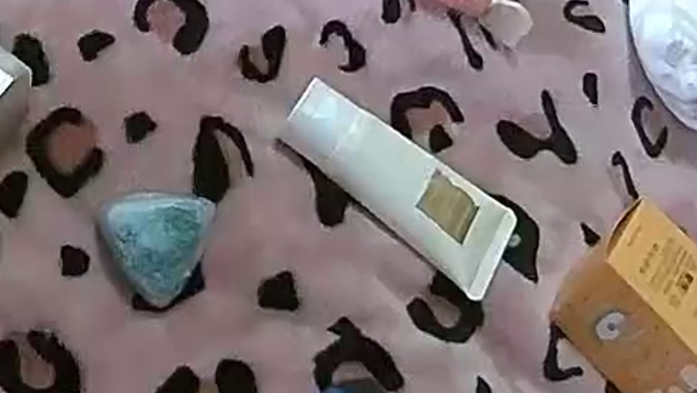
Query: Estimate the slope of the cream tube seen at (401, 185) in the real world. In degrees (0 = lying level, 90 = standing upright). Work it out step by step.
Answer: Ends: left (295, 103); right (504, 270)
Axis, right to left (right, down, forward): x=-0.79, y=-0.60, z=-0.14
Up: x=0.37, y=-0.49, z=-0.79
Result: 6°
